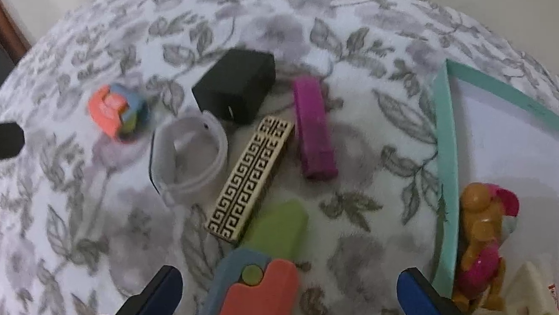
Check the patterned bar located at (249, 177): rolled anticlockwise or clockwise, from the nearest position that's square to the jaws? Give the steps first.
Ends: upper (280, 116); lower (220, 239)
Axis, lower to upper (right, down, forward): x=0.38, y=-0.82, z=0.42
Fingers: x=0.03, y=-0.13, z=0.99
Result: clockwise
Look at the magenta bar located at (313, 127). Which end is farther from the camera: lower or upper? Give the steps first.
Ends: lower (317, 181); upper (307, 74)
Axis, upper to lower (right, down, forward): x=0.01, y=0.86, z=-0.50
Result: upper
